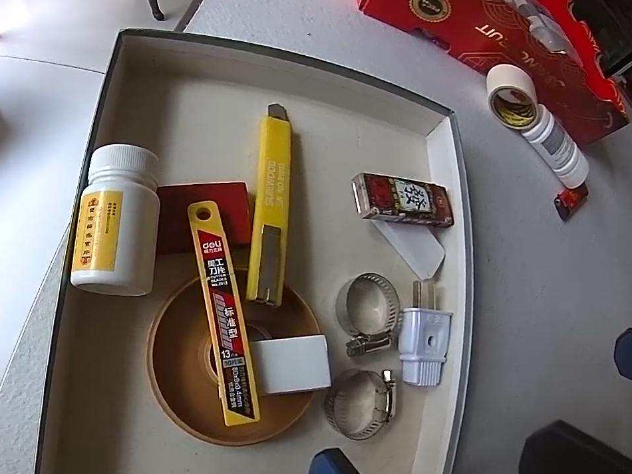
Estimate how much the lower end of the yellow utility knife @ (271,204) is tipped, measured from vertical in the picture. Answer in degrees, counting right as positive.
-4
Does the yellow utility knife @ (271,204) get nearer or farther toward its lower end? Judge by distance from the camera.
Nearer.
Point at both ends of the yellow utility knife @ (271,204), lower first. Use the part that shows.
(261,304) and (276,103)
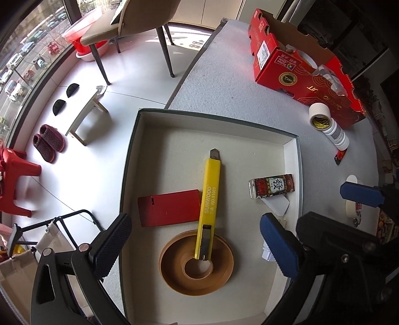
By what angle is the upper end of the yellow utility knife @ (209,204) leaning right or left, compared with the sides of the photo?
Right by 6 deg.
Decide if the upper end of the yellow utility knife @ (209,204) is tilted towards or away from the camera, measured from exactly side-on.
Away.
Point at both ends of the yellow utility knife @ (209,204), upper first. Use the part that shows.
(214,148) and (202,260)
